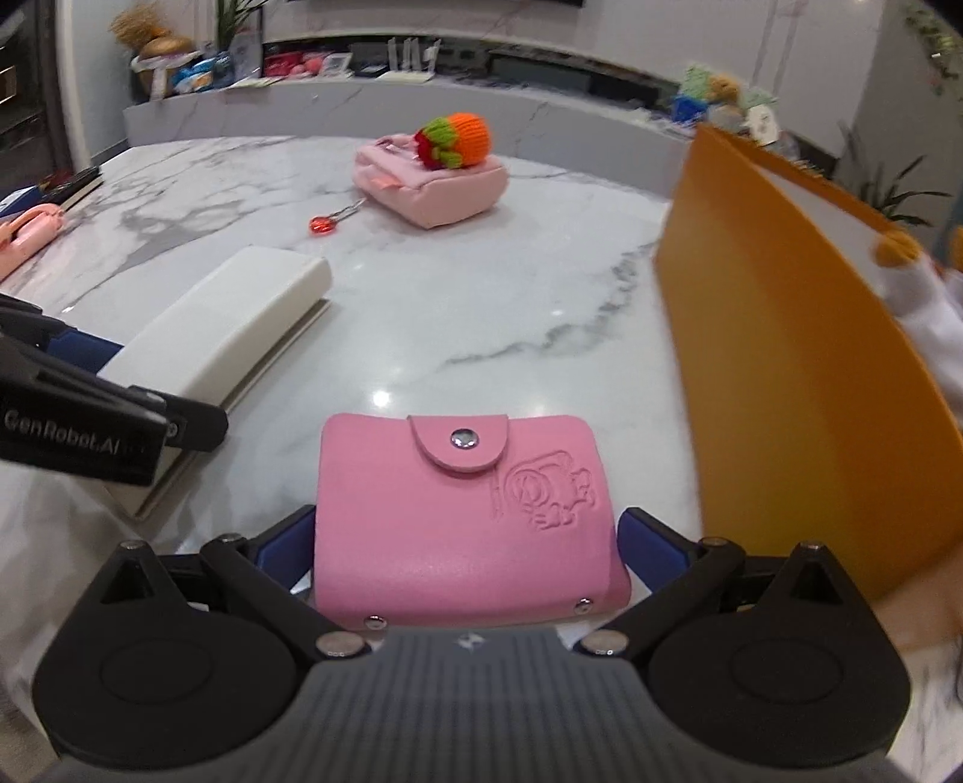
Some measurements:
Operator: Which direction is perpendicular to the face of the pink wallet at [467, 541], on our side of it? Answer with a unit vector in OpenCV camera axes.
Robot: (0.14, -0.48, -0.87)
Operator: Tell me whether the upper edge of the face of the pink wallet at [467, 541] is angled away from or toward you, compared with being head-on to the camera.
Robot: Away from me
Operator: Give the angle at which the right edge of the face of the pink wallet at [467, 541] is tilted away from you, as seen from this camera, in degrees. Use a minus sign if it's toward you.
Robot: 7
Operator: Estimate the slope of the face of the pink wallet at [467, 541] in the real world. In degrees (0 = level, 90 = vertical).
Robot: 14°
